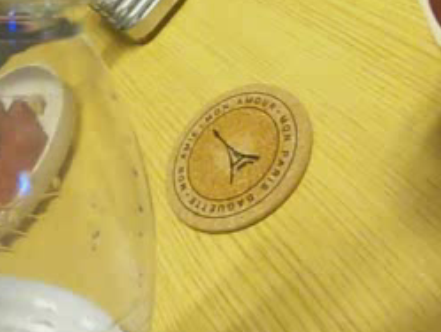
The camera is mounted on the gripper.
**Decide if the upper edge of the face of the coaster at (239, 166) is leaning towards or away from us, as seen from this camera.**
away

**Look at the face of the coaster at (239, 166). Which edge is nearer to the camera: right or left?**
right

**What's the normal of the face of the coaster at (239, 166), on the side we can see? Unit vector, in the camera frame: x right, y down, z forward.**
[-0.57, -0.44, -0.69]

